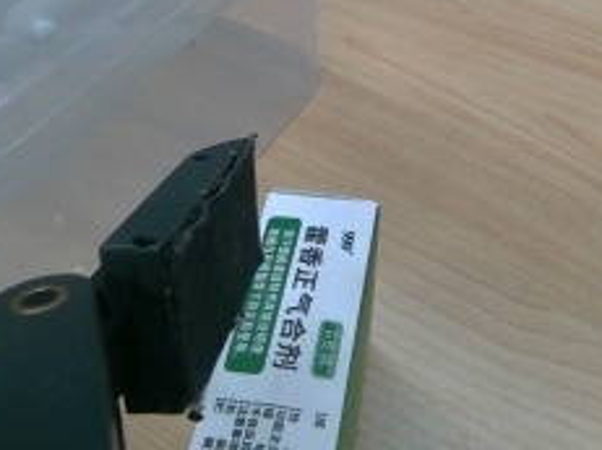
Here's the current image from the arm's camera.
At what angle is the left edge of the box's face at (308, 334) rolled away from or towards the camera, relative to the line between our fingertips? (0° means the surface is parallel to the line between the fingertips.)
0°.
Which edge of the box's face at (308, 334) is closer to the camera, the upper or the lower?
Lower.
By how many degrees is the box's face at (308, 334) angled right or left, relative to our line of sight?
7° left.
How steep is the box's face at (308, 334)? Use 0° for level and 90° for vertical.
1°.
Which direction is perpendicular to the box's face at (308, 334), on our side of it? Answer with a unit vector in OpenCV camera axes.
[-0.12, -0.50, -0.86]
